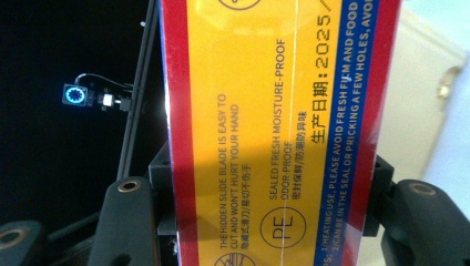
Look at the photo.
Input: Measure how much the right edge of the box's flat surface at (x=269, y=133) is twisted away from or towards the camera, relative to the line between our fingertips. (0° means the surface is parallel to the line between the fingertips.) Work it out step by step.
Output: Normal (right, down, forward): (-0.01, 0.31, -0.95)
Line between the fingertips: (1.00, 0.01, 0.01)
Result: Towards by 1°
